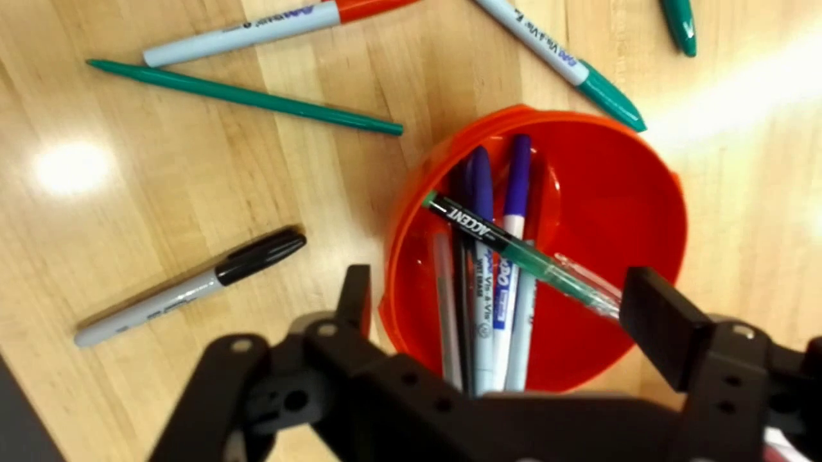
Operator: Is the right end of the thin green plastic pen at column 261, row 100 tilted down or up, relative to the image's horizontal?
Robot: down
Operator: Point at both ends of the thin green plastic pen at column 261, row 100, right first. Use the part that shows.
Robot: column 402, row 131 and column 86, row 62
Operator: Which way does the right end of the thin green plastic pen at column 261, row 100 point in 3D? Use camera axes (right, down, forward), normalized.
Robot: x=0.95, y=0.15, z=0.27
